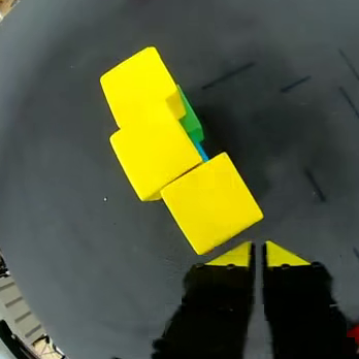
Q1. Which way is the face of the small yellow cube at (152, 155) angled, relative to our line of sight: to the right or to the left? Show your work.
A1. Normal (right, down, forward): x=-0.17, y=-0.05, z=-0.98
Result: Left.

